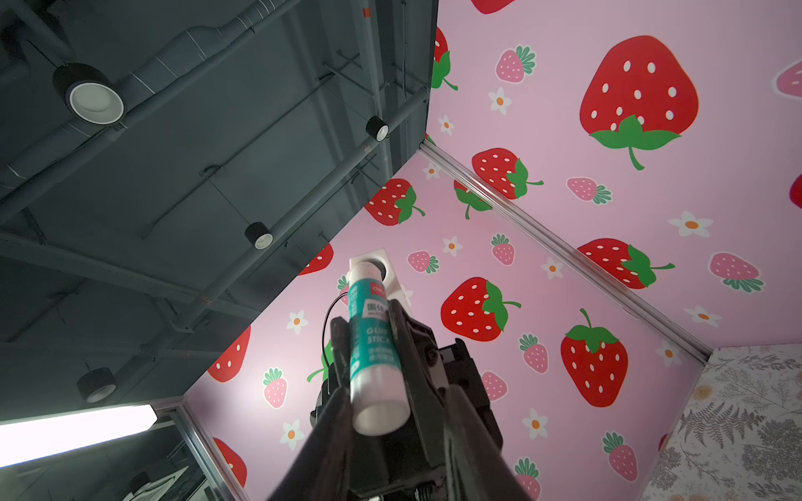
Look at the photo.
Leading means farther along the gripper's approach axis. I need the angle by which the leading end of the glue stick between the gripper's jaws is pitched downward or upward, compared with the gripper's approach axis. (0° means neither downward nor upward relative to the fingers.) upward by 7°
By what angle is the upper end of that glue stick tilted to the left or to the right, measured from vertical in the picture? to the left by 7°
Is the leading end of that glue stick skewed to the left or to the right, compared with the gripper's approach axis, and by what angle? to the left by 11°
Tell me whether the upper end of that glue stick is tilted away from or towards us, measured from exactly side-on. away from us
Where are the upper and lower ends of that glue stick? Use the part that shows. (362, 261) and (383, 434)
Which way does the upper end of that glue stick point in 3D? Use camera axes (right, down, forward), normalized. (-0.19, -0.55, 0.81)
